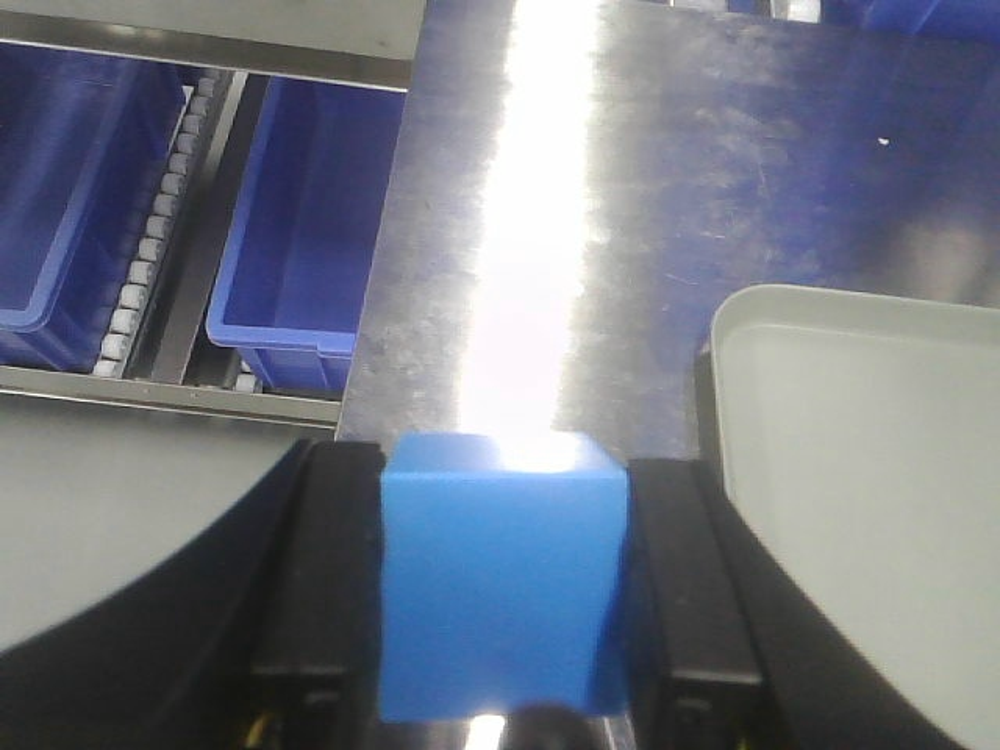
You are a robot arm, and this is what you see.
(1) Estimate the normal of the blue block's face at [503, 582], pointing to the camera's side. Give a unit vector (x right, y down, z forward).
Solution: x=0.10, y=0.25, z=-0.96
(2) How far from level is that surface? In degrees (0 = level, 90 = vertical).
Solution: 46 deg
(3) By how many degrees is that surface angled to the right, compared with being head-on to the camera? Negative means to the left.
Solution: 7
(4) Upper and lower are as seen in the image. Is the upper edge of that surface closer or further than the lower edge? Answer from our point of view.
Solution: Closer
